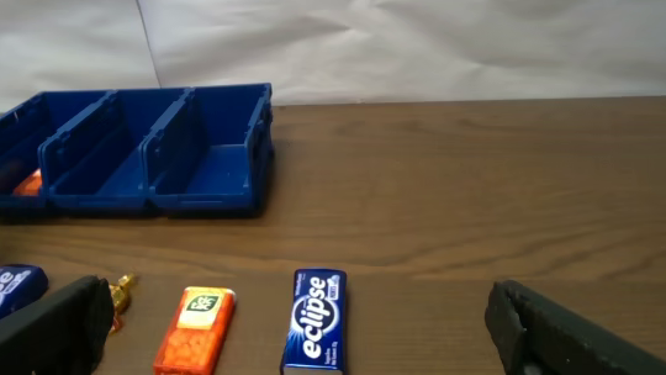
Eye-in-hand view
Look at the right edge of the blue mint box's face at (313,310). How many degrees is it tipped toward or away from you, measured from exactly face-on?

Toward me by 3 degrees.

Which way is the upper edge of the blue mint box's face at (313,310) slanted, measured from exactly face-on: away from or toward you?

Away from me.

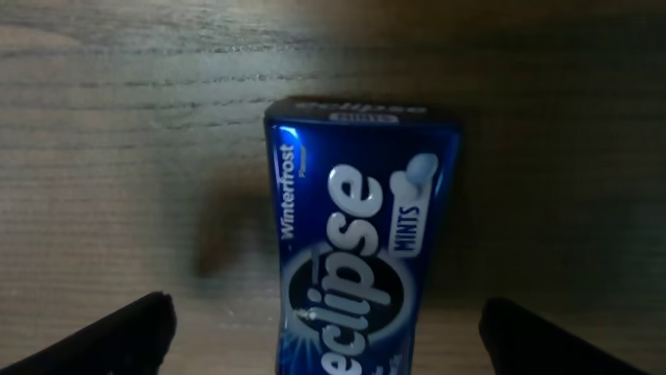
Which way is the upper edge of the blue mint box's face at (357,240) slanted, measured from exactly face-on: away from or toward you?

Toward me.

